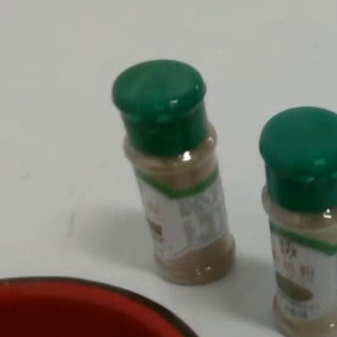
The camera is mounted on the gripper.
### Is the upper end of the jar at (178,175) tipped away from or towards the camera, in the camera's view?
Towards.

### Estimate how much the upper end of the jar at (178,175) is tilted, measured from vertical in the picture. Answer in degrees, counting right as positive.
-13

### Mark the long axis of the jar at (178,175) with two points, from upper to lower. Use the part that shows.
(152,60) and (202,283)

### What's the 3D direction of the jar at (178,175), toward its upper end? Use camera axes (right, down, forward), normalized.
[-0.16, -0.79, -0.58]

